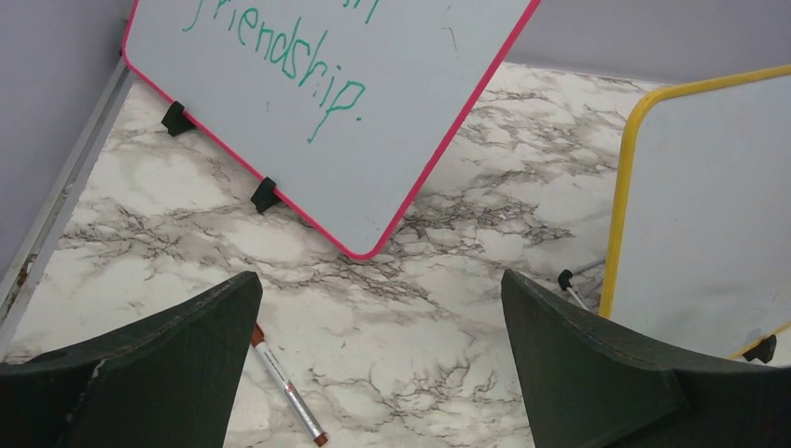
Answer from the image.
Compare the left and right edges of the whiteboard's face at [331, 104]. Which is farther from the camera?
Left

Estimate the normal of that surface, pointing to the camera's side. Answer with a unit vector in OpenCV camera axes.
(-0.42, 0.11, -0.90)

